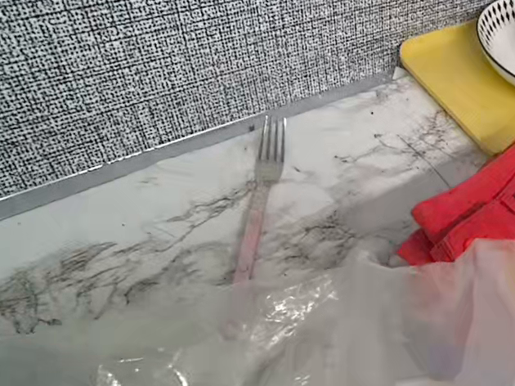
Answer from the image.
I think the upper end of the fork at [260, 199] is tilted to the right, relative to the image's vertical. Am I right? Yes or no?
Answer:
Yes.
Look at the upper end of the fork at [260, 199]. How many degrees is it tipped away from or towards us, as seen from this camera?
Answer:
40° away.
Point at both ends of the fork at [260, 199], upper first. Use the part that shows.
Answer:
[279, 116] and [240, 283]
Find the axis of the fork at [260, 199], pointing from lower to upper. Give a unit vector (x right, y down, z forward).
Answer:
[0.19, -0.75, 0.64]
